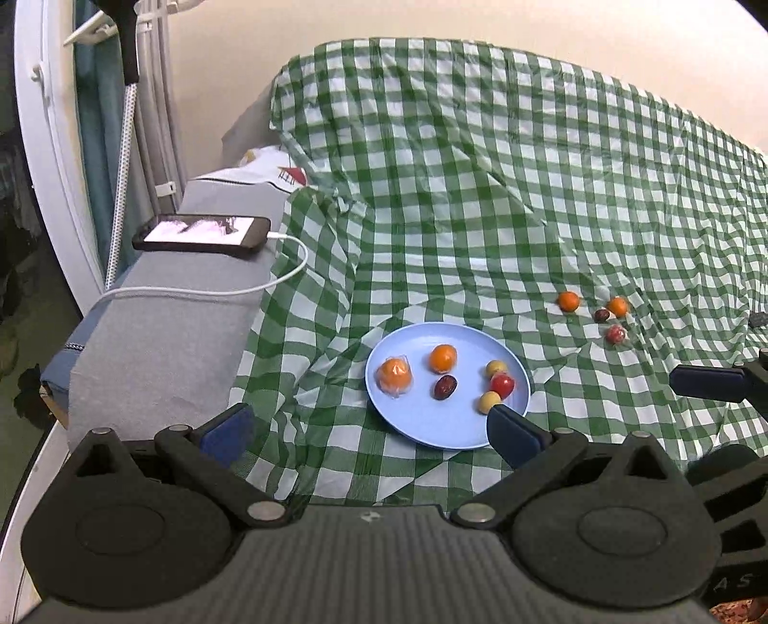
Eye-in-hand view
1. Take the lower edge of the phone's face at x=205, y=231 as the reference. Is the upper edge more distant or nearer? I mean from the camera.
more distant
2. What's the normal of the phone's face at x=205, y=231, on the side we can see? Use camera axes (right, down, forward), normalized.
x=0.18, y=-0.77, z=-0.61
